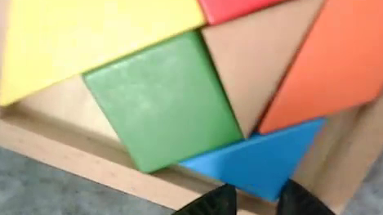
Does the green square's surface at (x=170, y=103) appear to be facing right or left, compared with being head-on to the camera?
left

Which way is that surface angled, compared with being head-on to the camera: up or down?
down

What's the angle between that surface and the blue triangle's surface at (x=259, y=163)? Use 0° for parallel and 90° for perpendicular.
6°

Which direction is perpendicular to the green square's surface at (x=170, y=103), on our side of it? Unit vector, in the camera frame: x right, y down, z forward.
x=-0.18, y=0.39, z=-0.90

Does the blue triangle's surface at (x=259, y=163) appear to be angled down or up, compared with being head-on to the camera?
down

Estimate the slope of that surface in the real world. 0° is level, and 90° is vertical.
8°

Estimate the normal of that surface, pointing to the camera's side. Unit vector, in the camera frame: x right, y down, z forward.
x=-0.13, y=0.47, z=-0.87

